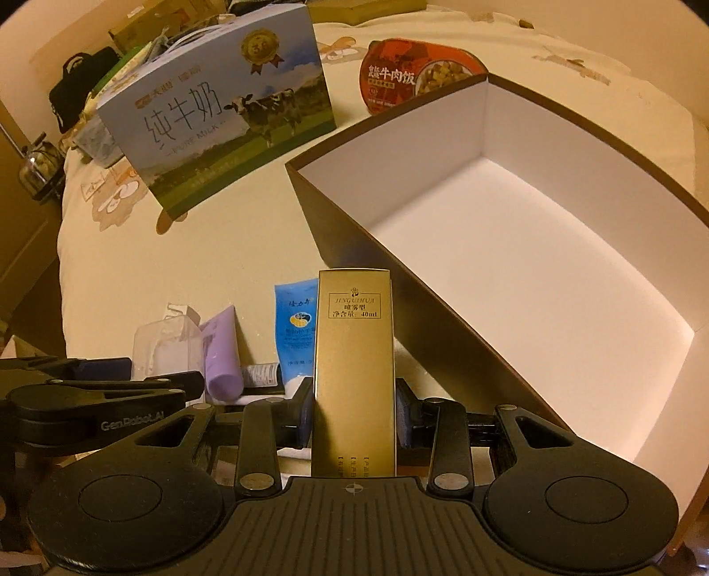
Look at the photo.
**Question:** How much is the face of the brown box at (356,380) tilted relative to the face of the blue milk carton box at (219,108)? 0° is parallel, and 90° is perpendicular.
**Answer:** 79°

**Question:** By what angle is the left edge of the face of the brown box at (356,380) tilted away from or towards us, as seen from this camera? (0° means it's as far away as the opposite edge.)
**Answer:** towards by 1°

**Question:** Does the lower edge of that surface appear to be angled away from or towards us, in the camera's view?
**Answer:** towards

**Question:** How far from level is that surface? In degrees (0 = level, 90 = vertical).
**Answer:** 12°

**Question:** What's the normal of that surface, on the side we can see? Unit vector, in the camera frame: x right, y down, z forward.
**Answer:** (0.01, -0.43, -0.90)

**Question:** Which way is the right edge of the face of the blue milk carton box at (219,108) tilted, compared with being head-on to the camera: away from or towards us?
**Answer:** away

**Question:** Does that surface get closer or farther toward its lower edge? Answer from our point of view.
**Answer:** farther

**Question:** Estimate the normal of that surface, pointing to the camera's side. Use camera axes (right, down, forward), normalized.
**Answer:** (0.52, 0.67, -0.53)

